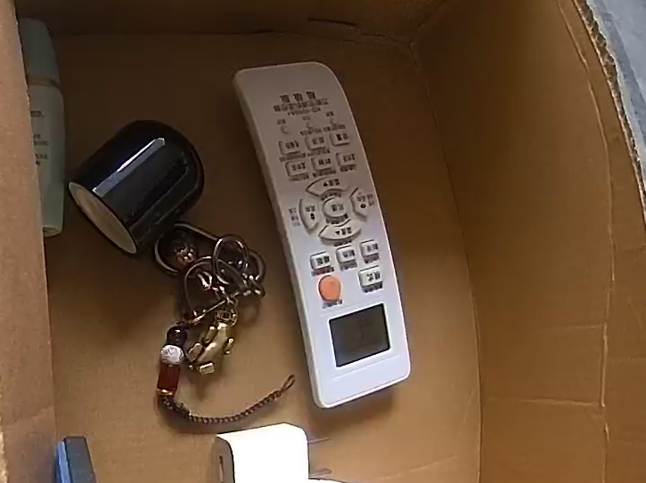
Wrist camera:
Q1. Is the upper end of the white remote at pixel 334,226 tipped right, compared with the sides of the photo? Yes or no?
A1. no

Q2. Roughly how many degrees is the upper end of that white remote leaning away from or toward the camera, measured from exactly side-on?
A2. toward the camera by 1 deg

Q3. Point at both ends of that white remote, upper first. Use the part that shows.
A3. 275,58 and 371,400

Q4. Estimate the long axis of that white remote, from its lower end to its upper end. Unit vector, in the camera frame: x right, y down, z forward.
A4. x=-0.26, y=-0.96, z=-0.03

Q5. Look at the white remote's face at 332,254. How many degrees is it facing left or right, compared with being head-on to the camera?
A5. right by 31 deg

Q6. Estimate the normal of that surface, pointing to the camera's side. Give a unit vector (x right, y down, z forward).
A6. x=0.49, y=-0.11, z=-0.86

